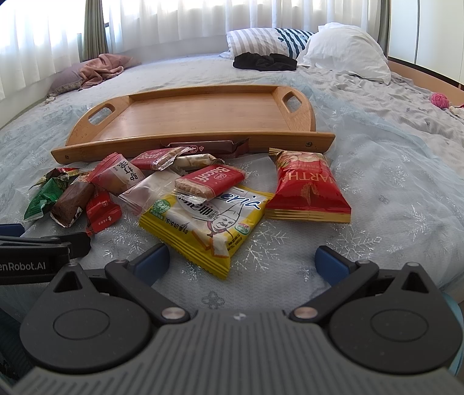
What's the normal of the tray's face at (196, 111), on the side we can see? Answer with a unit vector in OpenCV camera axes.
(-0.04, -0.75, -0.66)

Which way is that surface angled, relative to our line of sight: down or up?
Up

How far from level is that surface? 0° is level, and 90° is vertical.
1°

